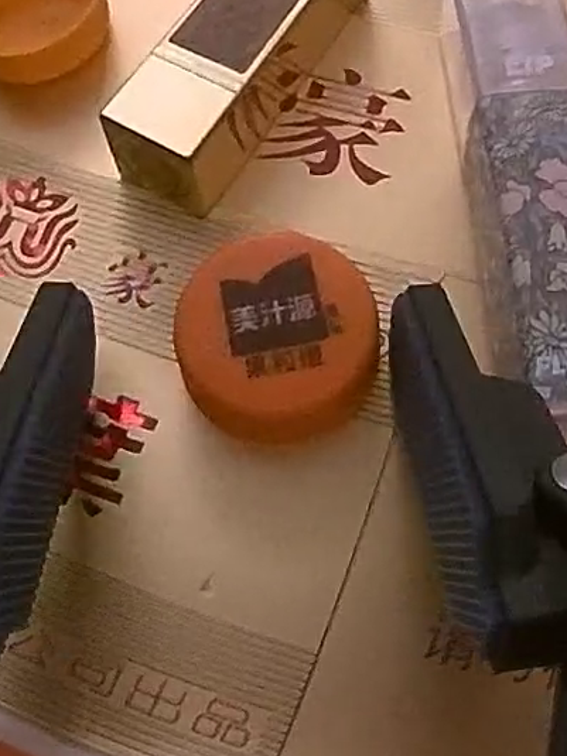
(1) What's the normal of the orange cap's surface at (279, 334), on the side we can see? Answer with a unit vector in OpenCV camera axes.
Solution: [-0.02, -0.28, -0.96]
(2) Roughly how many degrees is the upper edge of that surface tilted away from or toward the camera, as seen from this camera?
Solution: away by 19°
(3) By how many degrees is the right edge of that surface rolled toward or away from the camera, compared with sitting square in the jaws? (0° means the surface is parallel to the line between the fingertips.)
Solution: toward by 4°
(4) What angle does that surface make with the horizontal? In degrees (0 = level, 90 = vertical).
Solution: 3°
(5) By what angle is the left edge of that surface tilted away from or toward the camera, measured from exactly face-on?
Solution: away by 2°
